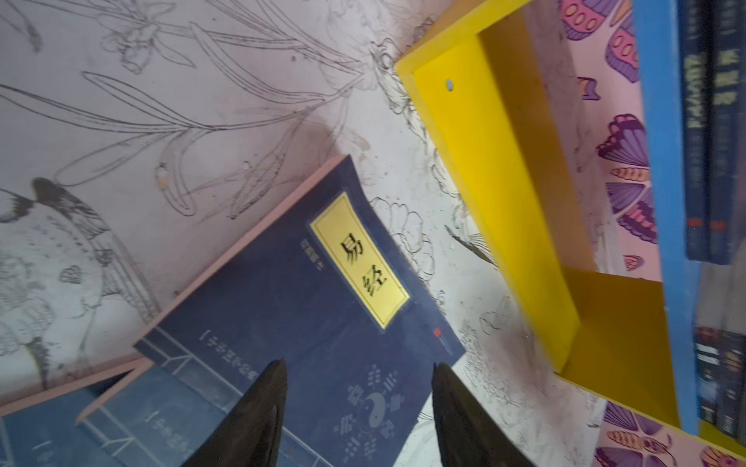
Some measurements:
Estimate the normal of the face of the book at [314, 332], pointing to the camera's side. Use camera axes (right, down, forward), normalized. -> (0.66, 0.04, -0.75)
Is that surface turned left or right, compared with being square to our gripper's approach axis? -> right
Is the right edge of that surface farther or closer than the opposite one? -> farther
